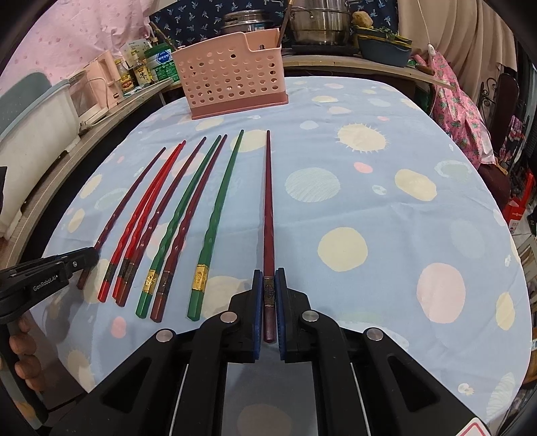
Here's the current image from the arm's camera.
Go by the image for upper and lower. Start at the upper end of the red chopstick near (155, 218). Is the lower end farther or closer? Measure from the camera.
closer

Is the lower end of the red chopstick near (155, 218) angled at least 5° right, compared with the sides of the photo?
no

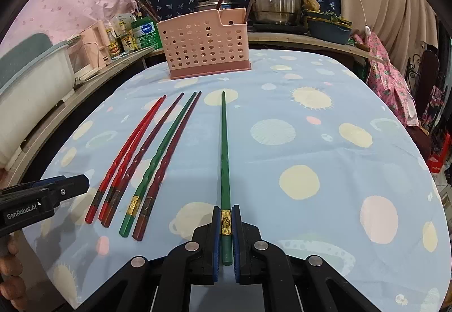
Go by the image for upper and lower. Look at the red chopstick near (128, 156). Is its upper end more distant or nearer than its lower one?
more distant

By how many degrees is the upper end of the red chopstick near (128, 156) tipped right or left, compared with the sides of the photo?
right by 28°

